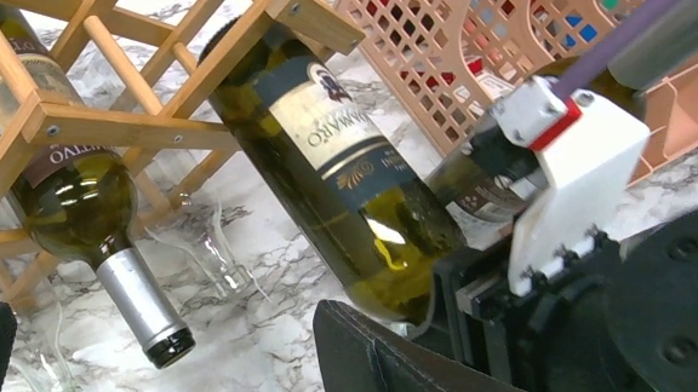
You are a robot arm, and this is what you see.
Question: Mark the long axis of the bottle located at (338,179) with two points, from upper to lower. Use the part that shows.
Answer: (243,48) and (435,314)

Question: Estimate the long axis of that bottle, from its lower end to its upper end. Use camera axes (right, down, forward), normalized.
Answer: (-0.56, -0.80, 0.20)

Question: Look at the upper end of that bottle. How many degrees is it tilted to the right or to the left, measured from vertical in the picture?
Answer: left by 36°

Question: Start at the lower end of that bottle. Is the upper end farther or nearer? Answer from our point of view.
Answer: farther

